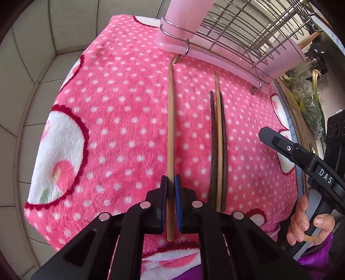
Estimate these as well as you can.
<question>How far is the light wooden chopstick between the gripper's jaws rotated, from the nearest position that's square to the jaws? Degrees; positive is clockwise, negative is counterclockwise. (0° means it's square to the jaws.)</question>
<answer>0</answer>
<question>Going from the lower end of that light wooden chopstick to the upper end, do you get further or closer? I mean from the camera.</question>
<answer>Further.</answer>
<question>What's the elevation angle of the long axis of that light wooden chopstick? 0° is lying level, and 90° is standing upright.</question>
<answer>6 degrees.</answer>
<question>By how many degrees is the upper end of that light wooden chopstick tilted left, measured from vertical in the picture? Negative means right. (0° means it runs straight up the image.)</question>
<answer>0</answer>
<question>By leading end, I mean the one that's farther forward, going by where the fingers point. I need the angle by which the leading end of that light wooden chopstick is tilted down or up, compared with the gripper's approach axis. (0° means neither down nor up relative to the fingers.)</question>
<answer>52 degrees up.</answer>
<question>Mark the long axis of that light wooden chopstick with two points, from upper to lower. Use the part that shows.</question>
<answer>column 171, row 62 and column 170, row 241</answer>
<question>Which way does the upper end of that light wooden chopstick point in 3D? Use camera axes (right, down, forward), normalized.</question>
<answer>(0.00, -0.91, 0.42)</answer>
